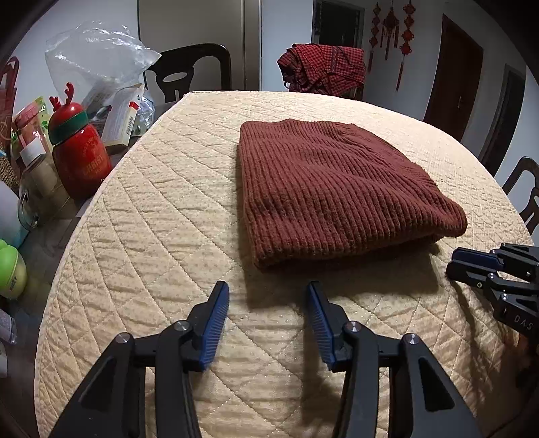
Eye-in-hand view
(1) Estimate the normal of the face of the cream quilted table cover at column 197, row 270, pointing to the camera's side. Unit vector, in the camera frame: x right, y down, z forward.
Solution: [0.03, -0.69, -0.73]
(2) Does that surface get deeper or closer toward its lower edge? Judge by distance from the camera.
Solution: closer
